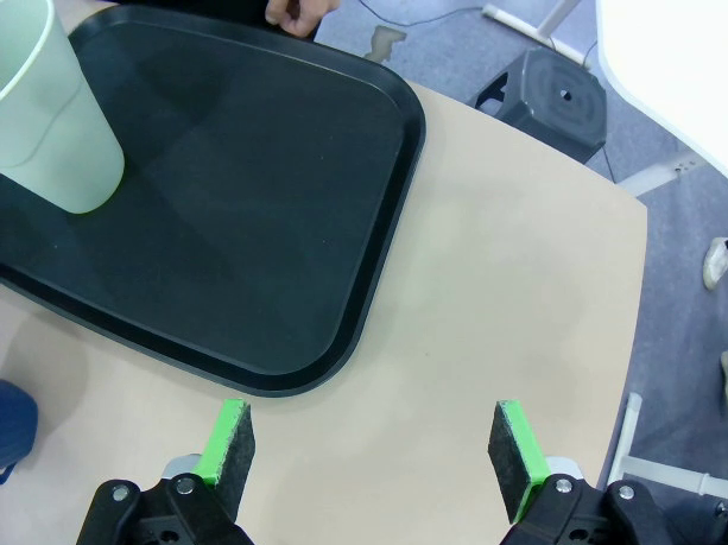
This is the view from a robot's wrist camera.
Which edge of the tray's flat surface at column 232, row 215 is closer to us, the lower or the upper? the lower edge
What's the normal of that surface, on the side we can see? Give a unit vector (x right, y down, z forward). (0.17, -0.16, -0.97)
